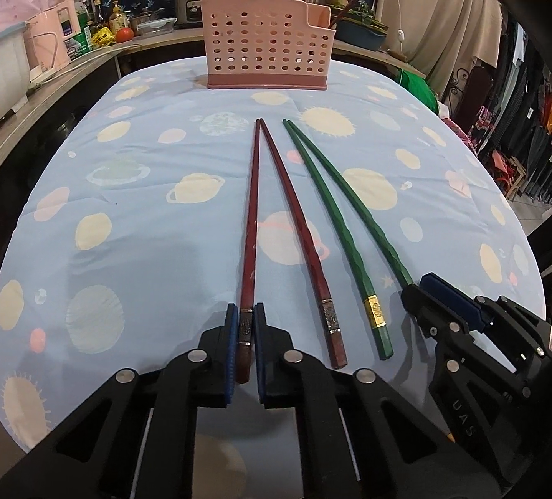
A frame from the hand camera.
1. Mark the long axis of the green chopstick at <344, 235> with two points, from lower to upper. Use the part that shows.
<387, 358> and <283, 120>
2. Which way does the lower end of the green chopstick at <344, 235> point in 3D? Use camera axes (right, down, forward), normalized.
(0.23, 0.85, -0.47)
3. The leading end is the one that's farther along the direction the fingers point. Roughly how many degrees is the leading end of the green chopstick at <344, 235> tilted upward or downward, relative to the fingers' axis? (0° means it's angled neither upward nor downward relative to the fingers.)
Up by 44 deg.
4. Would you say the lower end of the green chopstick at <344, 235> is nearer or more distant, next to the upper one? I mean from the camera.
Nearer.
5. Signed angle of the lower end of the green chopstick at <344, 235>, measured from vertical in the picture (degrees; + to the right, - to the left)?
24
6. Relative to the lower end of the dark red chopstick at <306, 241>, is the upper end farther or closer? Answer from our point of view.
Farther.
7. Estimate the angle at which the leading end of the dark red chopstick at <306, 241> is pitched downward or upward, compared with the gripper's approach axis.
Up by 44 deg.
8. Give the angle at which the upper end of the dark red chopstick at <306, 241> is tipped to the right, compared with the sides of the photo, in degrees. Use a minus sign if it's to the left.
-18
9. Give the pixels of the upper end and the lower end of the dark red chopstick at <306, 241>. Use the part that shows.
<260, 118> and <340, 367>
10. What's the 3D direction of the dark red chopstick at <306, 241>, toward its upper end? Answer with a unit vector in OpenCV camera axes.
(-0.21, -0.85, 0.48)
